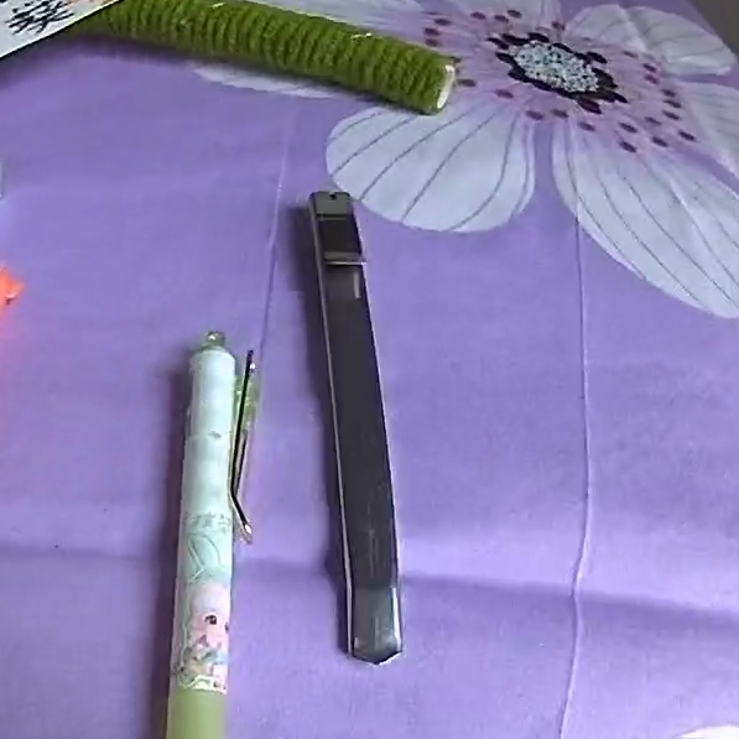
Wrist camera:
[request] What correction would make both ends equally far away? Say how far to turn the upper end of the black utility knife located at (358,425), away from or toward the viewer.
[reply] turn it toward the viewer by 36 degrees
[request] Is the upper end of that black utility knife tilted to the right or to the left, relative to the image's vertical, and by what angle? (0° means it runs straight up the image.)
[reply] to the left by 5 degrees
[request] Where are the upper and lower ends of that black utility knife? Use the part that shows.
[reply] (330,190) and (373,664)
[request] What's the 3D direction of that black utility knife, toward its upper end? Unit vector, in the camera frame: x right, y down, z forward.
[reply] x=-0.08, y=-0.80, z=0.59
